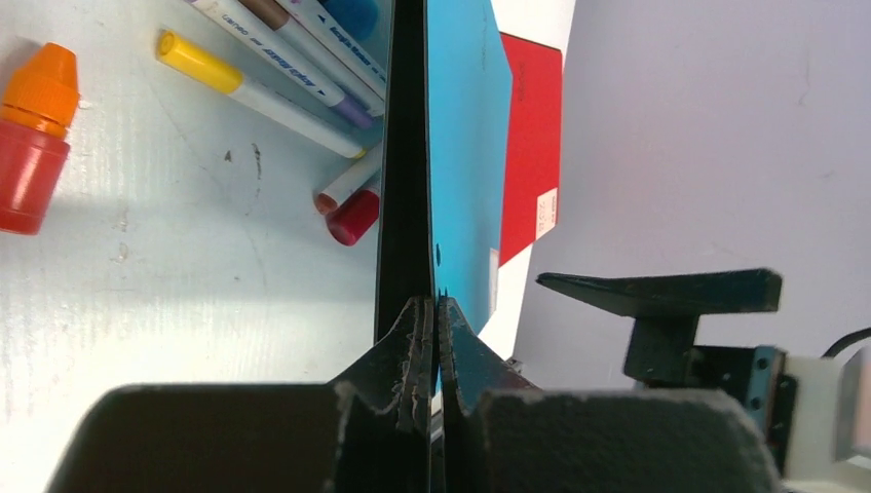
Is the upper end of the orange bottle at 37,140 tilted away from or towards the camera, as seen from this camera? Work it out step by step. Ends: upper 55,44; lower 19,233
Axis, lower to upper (right, down, forward): [0.10, -0.99, 0.11]
Result: away
